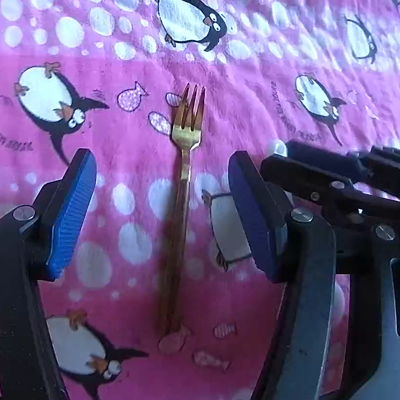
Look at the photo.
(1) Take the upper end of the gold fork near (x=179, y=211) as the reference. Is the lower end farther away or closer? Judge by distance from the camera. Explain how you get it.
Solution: Ends: lower (x=164, y=335); upper (x=191, y=84)
Axis, upper to lower (right, down, forward): x=-0.07, y=0.98, z=-0.18
Result: Closer
